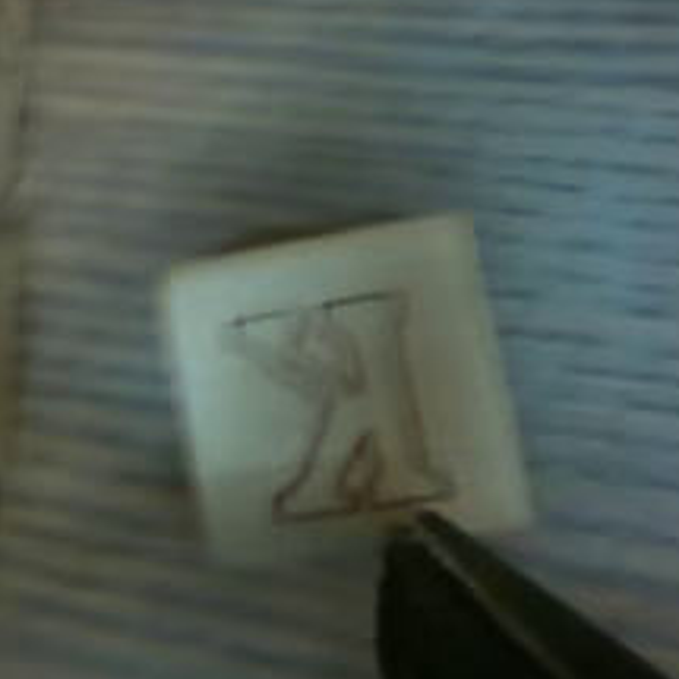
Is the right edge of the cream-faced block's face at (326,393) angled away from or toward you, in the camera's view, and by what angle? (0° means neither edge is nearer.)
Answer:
5° toward
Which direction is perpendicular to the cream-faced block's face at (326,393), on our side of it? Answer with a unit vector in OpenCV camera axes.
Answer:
x=-0.07, y=-0.02, z=-1.00
